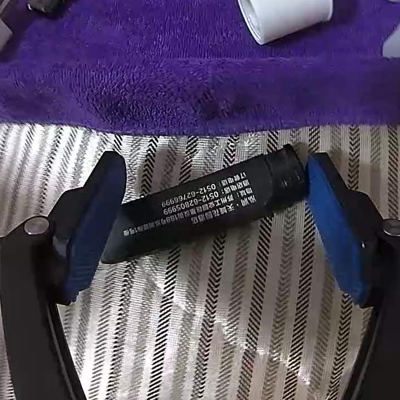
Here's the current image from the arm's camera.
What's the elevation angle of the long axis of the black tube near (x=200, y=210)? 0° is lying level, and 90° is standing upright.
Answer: 1 degree
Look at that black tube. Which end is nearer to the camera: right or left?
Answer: right
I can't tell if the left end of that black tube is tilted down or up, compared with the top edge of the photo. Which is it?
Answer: down
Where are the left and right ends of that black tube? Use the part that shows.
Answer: (x=95, y=243) and (x=303, y=168)
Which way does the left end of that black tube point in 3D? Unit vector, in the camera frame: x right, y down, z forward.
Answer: [-0.93, 0.35, 0.12]
